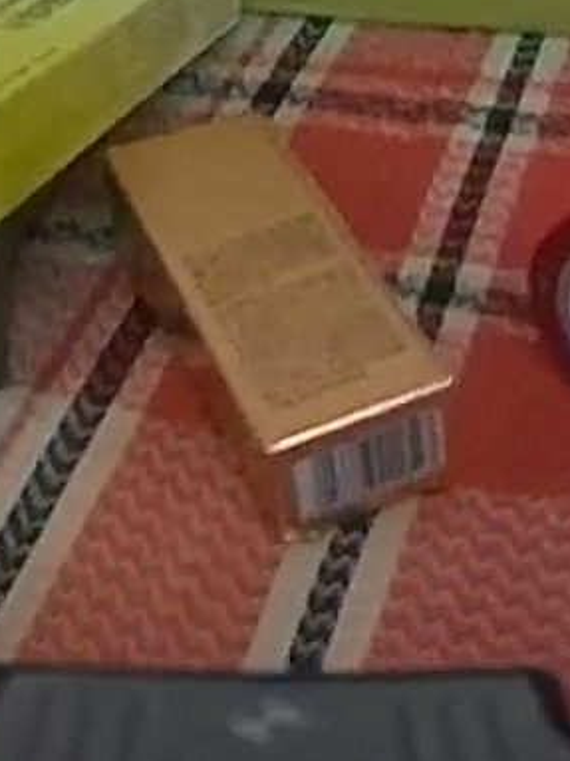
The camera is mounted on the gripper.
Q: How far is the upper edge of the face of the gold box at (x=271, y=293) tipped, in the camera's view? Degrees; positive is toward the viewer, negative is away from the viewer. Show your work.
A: Normal (right, down, forward): [-0.11, -0.67, -0.74]
Result: -46
